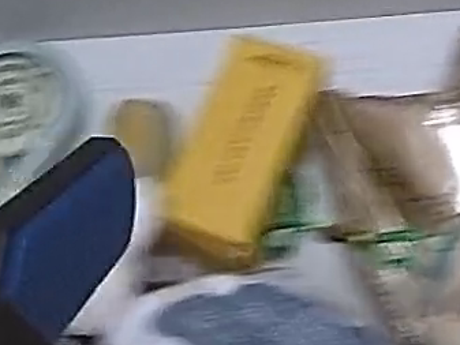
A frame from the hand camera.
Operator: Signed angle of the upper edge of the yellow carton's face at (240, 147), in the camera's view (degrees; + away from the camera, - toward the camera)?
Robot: 28
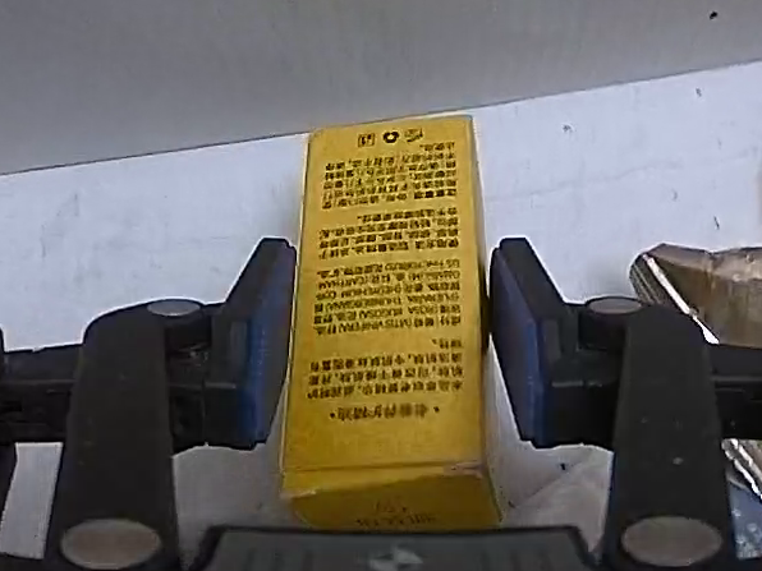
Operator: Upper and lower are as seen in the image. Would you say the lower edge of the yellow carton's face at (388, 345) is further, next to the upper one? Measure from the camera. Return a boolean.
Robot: False
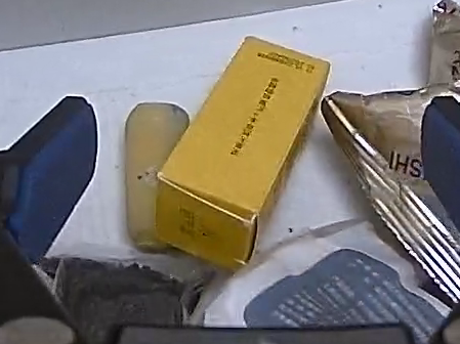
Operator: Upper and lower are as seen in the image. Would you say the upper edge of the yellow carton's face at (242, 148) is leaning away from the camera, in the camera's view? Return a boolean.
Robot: True
